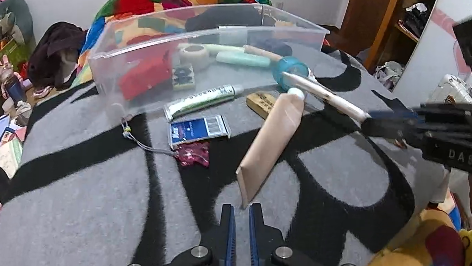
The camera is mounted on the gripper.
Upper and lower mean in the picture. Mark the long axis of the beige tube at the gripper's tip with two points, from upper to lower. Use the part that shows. (300, 89) and (236, 203)
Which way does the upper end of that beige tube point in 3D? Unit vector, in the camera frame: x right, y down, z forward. [0.48, -0.68, 0.55]
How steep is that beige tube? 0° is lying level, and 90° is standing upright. 8°.
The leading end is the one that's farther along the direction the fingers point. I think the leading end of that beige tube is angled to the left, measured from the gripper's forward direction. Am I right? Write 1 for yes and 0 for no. 0
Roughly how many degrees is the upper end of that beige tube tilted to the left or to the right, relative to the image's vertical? Right by 29°.
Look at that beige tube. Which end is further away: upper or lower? Upper.
